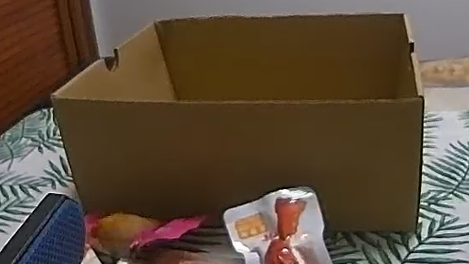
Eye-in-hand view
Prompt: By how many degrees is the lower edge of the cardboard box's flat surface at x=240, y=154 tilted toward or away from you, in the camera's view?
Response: 34° away

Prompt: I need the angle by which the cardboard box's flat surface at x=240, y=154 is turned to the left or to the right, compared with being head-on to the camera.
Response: 15° left

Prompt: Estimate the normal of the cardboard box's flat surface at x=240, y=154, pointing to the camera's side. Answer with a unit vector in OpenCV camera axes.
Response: [-0.23, 0.51, -0.83]

